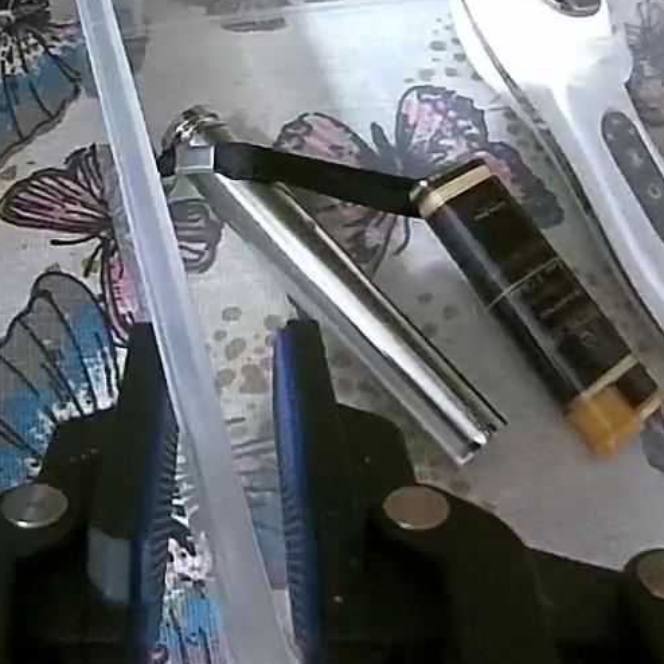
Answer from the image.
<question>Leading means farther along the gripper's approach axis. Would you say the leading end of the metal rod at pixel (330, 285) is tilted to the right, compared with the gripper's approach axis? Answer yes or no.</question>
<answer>No.</answer>
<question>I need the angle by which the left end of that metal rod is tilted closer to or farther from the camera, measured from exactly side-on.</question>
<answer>Farther from the camera by 13 degrees.</answer>
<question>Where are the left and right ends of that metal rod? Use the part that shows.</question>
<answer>(168, 129) and (492, 439)</answer>
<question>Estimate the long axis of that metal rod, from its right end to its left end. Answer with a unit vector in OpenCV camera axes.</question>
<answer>(-0.70, -0.69, 0.16)</answer>
